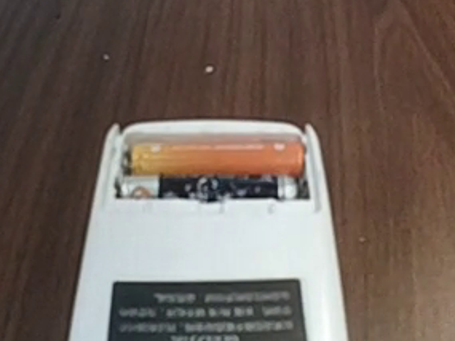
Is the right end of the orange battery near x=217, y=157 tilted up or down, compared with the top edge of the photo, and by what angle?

0°

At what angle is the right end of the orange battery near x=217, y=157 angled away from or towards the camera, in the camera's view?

1° away from the camera

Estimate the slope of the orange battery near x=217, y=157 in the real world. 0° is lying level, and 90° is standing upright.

8°

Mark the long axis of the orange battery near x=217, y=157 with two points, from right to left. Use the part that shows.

x=304, y=156 and x=130, y=158

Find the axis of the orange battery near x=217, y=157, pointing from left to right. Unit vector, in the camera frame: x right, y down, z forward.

x=1.00, y=-0.01, z=0.03

